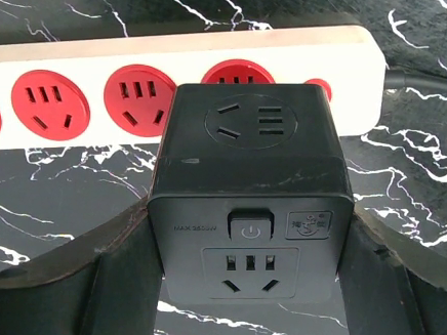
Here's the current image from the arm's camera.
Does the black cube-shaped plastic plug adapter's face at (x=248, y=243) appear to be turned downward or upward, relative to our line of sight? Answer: down
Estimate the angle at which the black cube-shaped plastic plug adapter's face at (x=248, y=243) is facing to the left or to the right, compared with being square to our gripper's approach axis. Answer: 0 degrees
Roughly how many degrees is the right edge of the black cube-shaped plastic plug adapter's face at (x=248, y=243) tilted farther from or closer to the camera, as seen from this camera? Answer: 2 degrees closer
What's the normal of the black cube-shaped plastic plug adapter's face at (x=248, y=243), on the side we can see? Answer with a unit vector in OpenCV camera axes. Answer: x=-0.08, y=0.61, z=-0.79
